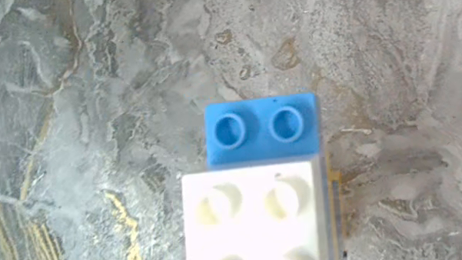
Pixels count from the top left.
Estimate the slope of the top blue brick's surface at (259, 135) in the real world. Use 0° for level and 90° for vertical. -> 12 deg
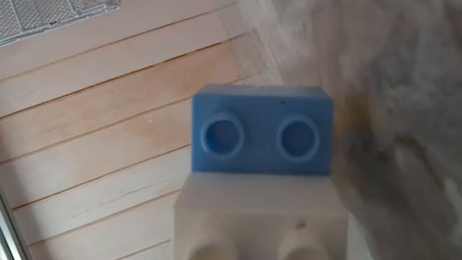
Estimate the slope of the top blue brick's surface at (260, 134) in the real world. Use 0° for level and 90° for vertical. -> 83 deg
